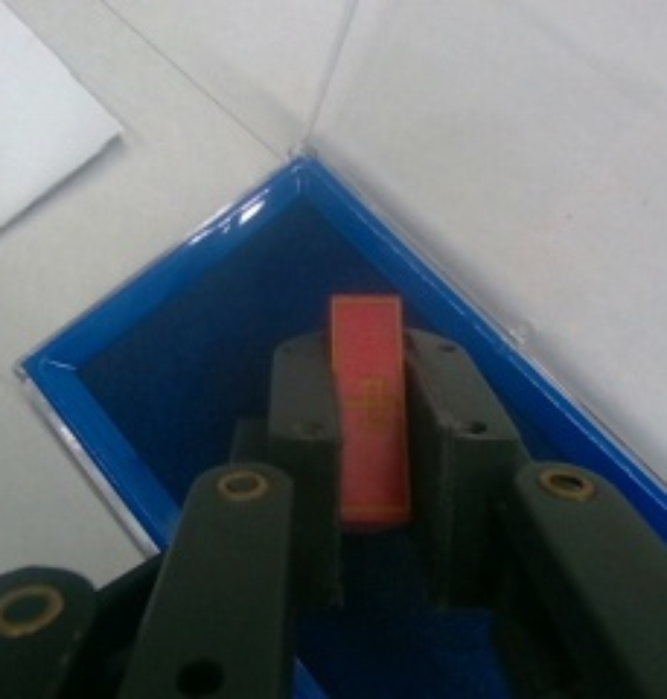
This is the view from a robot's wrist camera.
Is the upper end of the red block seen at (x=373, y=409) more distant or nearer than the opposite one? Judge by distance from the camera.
more distant
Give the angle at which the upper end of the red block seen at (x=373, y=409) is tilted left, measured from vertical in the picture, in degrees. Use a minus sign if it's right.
4
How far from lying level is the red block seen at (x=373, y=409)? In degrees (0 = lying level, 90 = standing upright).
3°
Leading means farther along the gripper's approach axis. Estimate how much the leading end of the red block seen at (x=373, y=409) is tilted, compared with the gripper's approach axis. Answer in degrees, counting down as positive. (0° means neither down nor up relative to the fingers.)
-49
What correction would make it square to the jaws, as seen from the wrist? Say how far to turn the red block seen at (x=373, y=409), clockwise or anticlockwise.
turn it clockwise by 2°
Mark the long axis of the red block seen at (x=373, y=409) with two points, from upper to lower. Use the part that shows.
(x=365, y=294) and (x=380, y=528)
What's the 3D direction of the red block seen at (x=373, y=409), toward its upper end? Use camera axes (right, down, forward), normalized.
x=-0.04, y=-0.92, z=0.39
